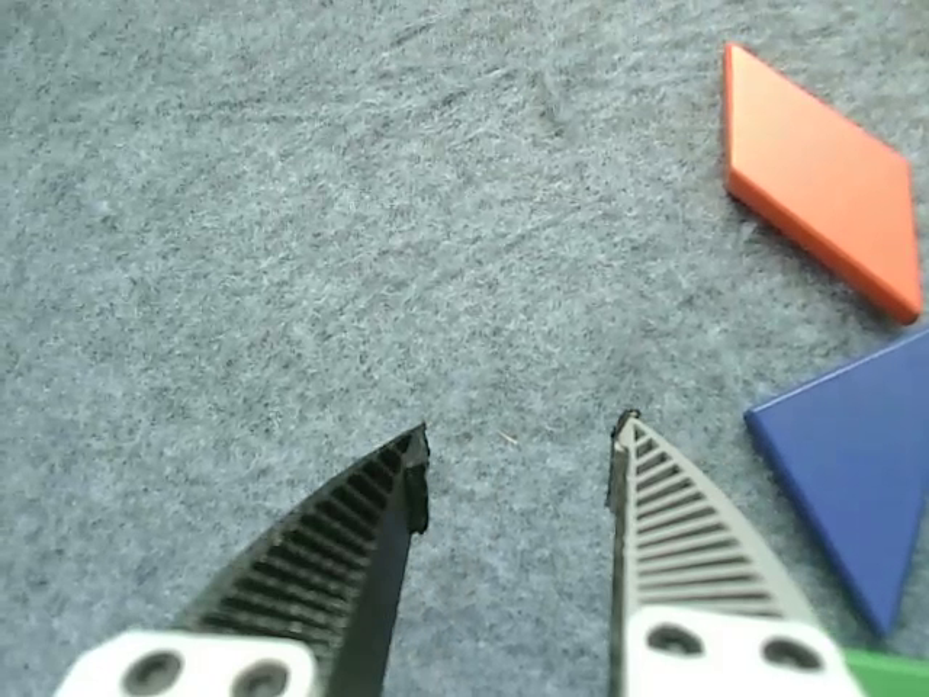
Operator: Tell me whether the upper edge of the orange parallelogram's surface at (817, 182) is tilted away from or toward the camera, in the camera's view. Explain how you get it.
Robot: Normal (right, down, forward): [-0.24, -0.24, -0.94]
Result: Away.
